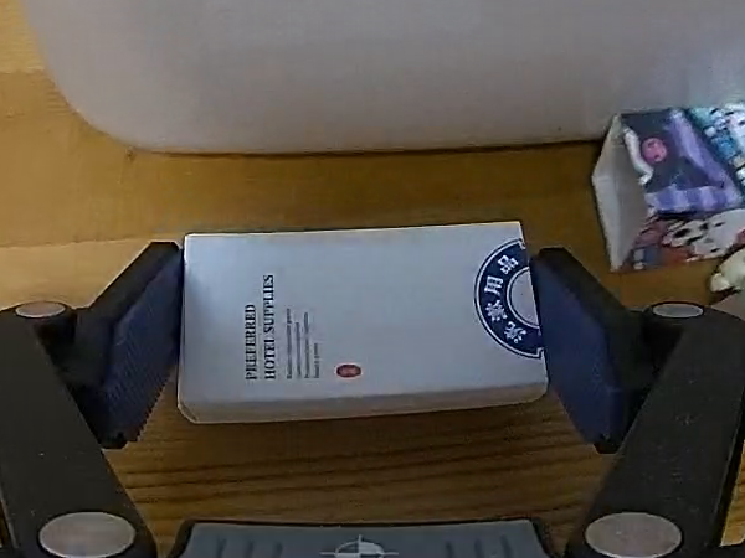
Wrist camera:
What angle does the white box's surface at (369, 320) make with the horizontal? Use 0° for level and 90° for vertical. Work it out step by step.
Normal (right, down, forward): (0.03, -0.37, -0.93)
Up: (0.05, -0.45, -0.89)
Result: 5°
